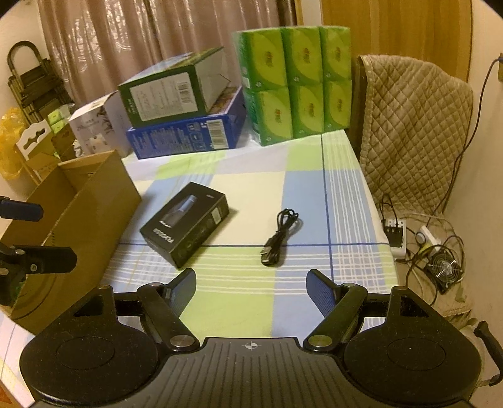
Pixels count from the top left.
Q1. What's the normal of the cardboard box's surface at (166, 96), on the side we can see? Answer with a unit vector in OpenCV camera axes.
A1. x=-0.11, y=0.72, z=-0.68

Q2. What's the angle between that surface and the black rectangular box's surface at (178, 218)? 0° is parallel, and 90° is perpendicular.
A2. 90°

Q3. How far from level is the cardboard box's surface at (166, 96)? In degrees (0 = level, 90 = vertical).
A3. 89°

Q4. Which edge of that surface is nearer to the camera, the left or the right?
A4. the right edge

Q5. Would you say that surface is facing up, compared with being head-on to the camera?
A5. no

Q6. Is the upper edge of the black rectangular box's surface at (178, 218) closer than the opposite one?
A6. no

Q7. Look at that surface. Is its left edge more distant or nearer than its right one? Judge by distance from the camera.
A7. more distant

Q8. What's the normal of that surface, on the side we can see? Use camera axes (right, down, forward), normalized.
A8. x=-0.13, y=-0.69, z=-0.71

